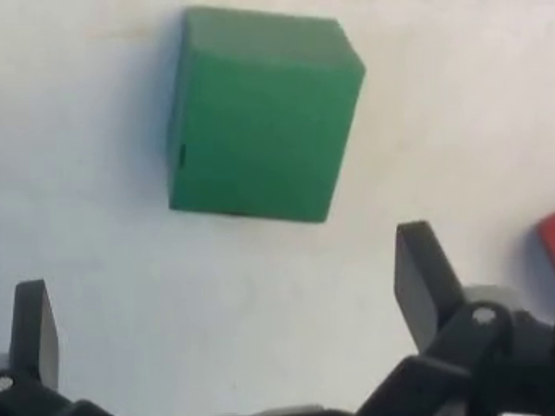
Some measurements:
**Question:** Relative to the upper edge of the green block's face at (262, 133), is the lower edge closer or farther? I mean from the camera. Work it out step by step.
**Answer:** Normal (right, down, forward): [0.10, 0.50, -0.86]
Result: farther

